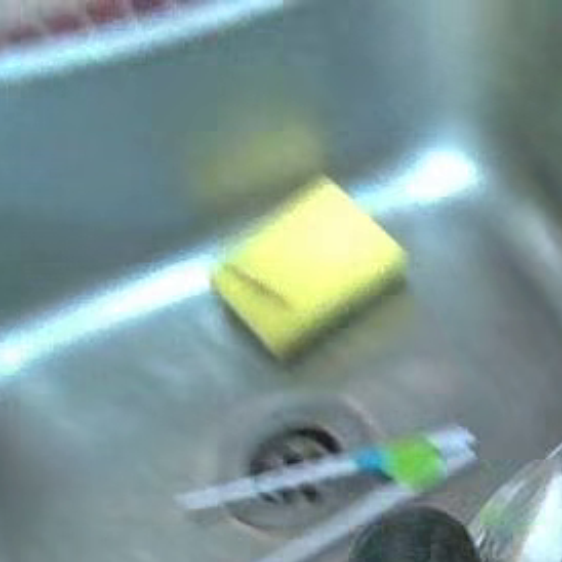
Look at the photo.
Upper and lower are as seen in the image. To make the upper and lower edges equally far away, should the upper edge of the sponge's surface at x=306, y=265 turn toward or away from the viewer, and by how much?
turn it 27 degrees toward the viewer

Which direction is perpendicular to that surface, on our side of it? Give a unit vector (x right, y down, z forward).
[-0.16, -0.43, -0.89]

